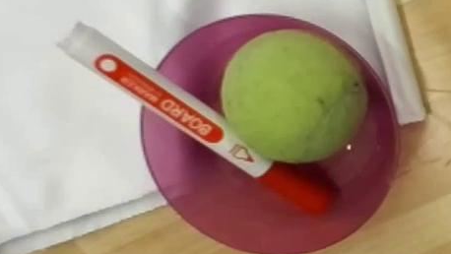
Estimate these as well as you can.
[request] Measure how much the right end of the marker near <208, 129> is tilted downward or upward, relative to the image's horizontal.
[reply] 35 degrees down
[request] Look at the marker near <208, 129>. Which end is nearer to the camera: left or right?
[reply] Left
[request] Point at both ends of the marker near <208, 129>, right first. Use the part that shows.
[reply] <326, 211> and <69, 32>
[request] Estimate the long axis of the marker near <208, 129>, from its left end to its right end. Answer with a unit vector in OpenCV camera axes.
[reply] x=0.75, y=0.61, z=0.26
